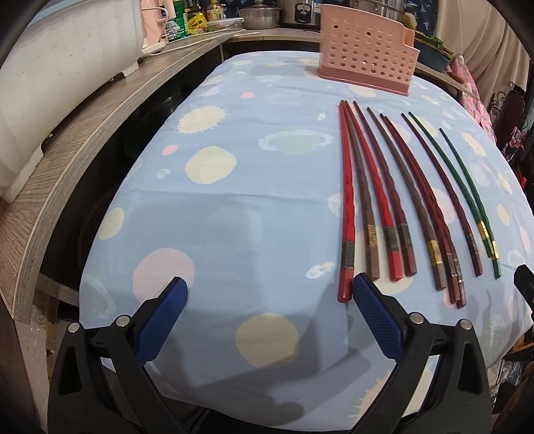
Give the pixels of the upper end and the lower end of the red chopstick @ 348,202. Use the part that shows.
340,102 and 342,303

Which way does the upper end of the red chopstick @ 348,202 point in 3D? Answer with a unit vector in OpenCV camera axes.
x=0.22, y=-0.83, z=0.51

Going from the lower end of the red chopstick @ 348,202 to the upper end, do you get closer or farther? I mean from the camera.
farther

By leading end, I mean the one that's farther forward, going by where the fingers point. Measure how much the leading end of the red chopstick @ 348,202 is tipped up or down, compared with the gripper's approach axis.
43° up

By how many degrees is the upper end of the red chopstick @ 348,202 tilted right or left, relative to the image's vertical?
1° left

